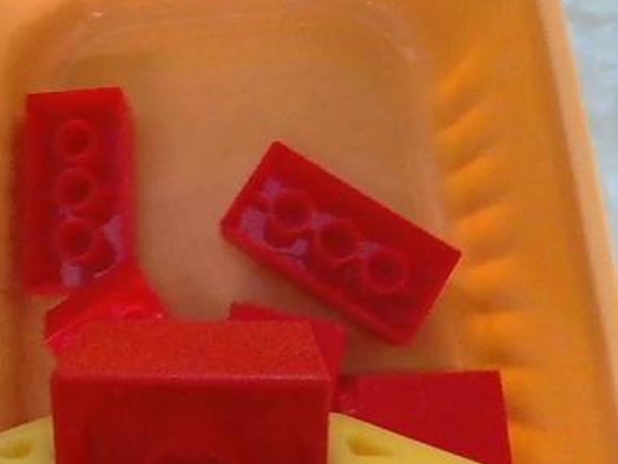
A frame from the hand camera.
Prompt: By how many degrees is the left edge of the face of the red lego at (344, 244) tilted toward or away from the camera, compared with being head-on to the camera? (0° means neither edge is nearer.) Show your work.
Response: Normal (right, down, forward): [0.05, -0.07, -1.00]
Result: Toward by 6 degrees

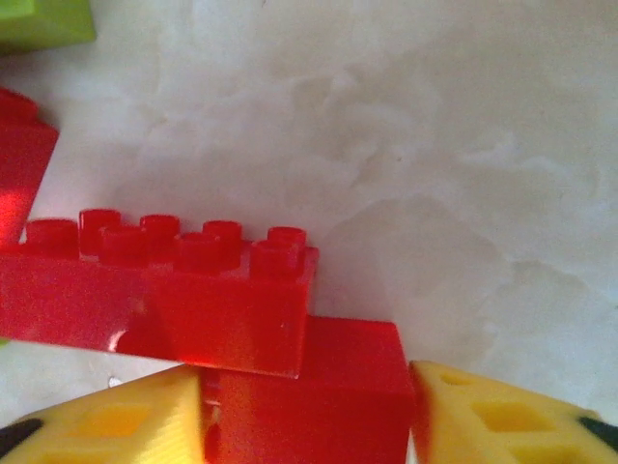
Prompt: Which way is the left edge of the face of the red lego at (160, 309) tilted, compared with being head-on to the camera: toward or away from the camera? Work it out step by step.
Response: Normal (right, down, forward): [-0.07, 0.14, -0.99]
Result: Away

